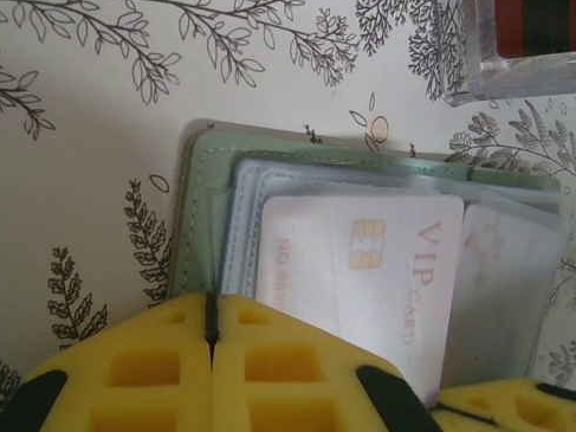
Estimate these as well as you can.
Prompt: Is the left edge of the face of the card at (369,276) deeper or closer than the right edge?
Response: closer

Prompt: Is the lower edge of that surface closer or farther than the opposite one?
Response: farther

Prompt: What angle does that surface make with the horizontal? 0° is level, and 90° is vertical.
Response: 15°

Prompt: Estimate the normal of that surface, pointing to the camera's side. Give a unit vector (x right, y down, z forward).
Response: x=0.47, y=0.27, z=-0.84

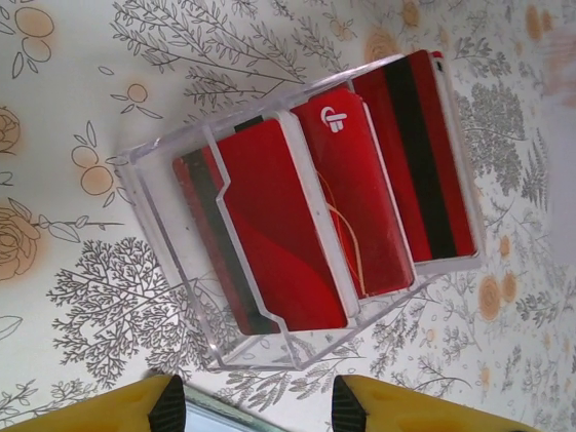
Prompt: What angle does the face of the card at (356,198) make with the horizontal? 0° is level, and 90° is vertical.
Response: 54°

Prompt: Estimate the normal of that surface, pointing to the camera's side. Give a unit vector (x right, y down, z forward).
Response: x=-0.16, y=0.25, z=-0.95

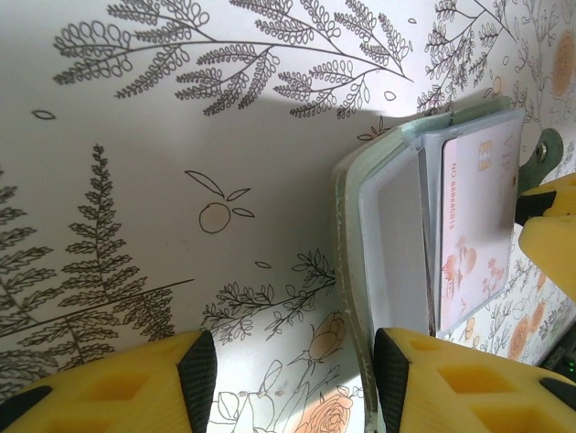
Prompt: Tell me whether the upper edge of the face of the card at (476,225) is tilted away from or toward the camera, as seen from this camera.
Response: toward the camera

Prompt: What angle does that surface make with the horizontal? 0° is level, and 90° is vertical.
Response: 5°

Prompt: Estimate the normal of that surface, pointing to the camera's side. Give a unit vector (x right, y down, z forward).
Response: x=0.56, y=0.22, z=-0.79

